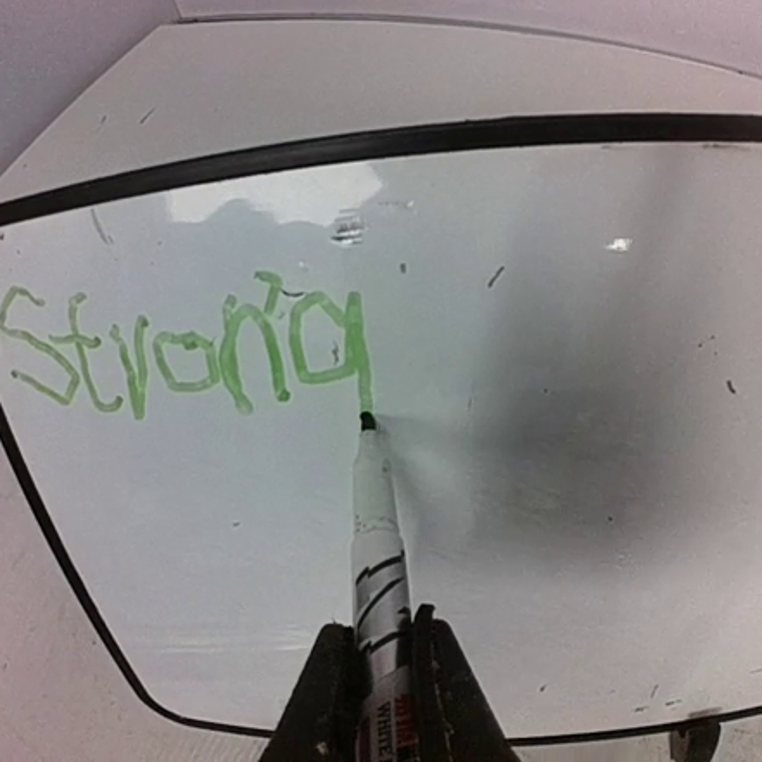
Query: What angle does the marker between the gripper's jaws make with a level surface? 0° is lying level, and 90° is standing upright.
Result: 32 degrees
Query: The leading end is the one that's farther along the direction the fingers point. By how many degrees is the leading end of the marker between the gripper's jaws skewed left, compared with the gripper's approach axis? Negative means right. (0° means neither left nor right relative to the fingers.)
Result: 3
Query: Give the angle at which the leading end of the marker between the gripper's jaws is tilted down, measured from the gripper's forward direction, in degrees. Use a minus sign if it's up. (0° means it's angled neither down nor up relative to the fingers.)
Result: 3
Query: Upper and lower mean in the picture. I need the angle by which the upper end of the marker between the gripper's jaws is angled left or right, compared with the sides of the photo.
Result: 4 degrees left
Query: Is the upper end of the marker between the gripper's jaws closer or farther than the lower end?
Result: farther
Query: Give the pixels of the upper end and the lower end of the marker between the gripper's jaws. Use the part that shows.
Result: x=368, y=412 and x=394, y=761
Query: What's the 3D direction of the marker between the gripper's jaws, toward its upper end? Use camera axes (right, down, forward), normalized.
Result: [-0.05, -0.44, 0.90]
